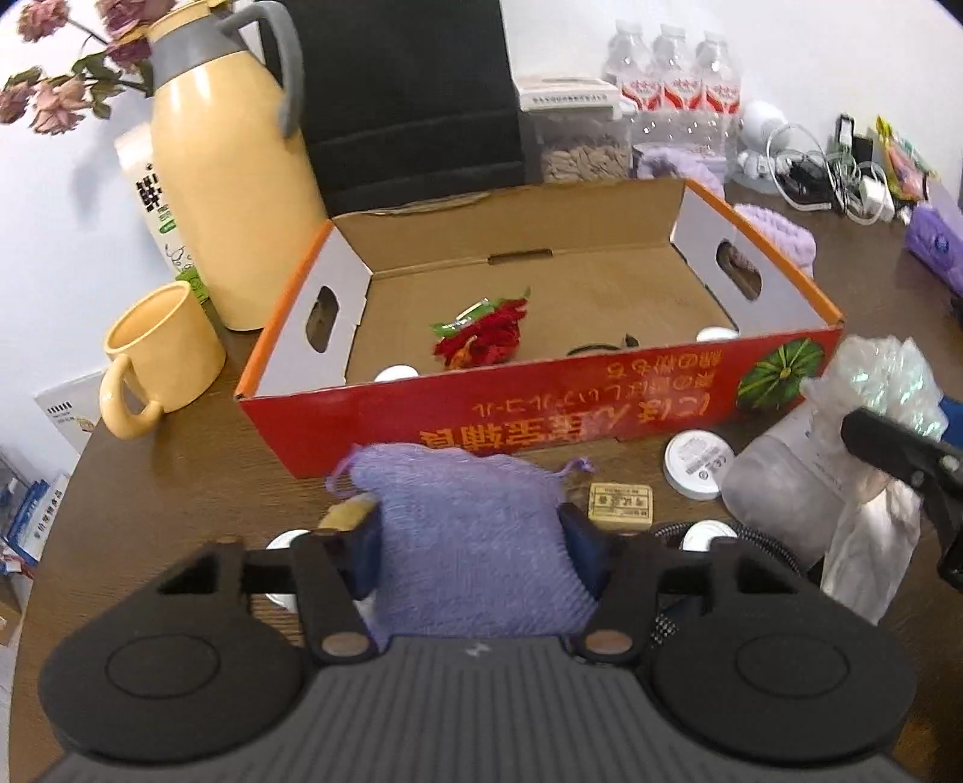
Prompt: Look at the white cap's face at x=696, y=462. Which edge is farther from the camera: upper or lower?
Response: Upper.

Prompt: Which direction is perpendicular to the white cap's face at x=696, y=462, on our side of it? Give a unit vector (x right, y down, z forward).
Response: x=-0.18, y=-0.67, z=-0.73

